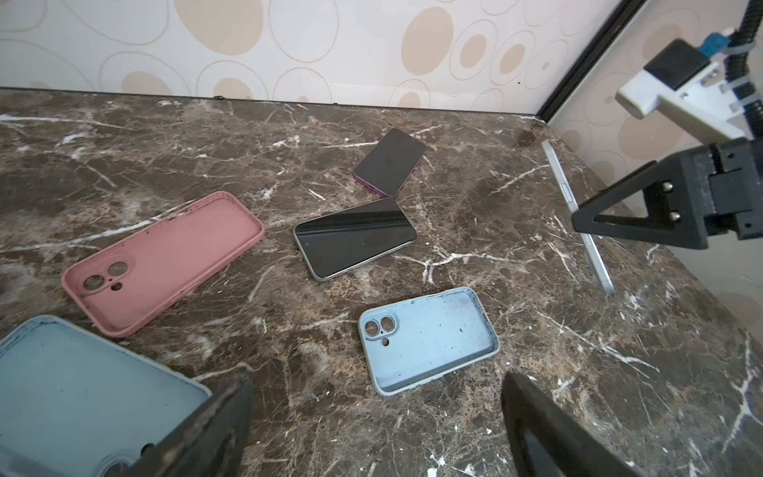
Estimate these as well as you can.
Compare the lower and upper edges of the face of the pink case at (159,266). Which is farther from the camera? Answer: The upper edge
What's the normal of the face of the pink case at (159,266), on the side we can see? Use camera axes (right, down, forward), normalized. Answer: [0.29, -0.56, -0.78]
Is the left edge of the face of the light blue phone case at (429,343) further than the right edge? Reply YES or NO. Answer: NO
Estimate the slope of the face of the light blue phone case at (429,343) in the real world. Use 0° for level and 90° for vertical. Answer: 1 degree
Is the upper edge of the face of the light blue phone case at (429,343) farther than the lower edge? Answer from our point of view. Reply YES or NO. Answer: YES
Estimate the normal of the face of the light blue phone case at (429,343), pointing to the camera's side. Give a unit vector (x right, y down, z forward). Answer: [0.27, -0.56, -0.78]
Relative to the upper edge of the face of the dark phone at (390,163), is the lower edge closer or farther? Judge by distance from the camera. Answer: Closer
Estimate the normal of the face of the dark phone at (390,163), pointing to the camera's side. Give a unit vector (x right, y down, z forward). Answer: [0.27, -0.55, -0.79]
